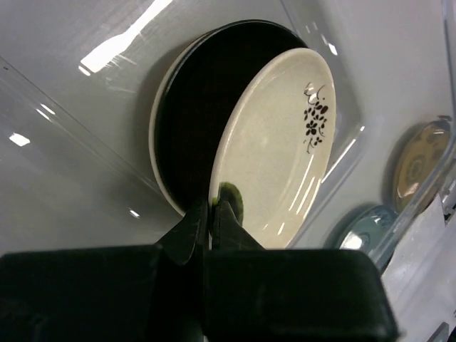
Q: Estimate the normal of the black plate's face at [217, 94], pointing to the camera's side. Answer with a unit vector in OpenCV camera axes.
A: (0.30, 0.11, -0.95)
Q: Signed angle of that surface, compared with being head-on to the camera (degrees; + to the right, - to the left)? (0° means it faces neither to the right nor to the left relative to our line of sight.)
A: 15
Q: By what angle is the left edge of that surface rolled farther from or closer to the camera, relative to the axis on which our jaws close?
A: closer by 18 degrees
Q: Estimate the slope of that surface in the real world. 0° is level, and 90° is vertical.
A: 17 degrees
